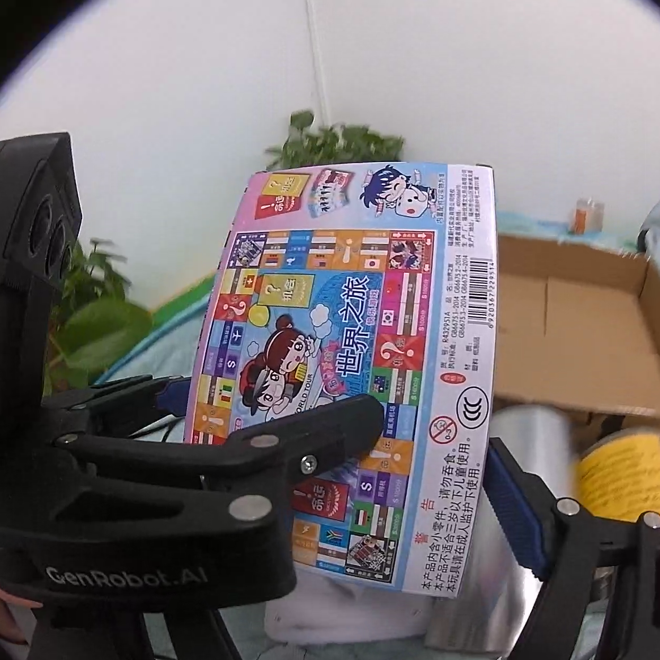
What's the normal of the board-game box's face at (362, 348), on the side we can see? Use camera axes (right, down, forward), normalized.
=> [-0.33, -0.24, -0.91]
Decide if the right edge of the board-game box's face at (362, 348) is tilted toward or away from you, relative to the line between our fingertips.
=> toward me
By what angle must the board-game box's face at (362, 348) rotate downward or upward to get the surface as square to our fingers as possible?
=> turn it downward by 27°
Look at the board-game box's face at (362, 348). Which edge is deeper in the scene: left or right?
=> the left edge
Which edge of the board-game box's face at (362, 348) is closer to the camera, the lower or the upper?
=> the lower edge
